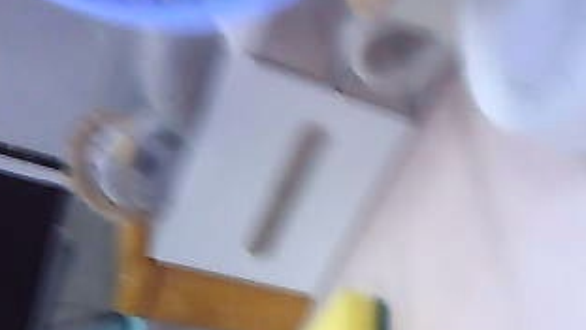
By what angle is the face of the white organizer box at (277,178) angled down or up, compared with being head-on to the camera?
down by 40 deg

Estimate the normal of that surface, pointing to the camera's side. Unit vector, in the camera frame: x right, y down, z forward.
(0.06, 0.63, -0.77)

